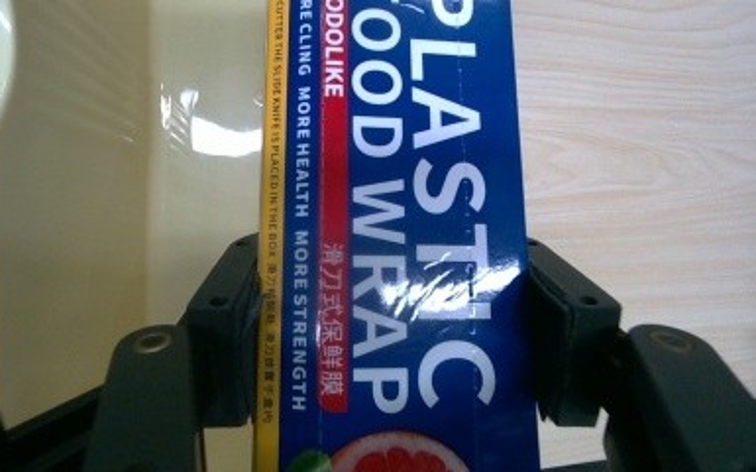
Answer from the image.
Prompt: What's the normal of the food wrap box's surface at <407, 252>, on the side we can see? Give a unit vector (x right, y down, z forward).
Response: (0.15, -0.17, -0.97)

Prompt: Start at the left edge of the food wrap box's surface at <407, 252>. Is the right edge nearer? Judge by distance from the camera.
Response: No

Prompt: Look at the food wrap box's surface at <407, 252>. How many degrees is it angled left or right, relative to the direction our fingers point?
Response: Right by 4 deg

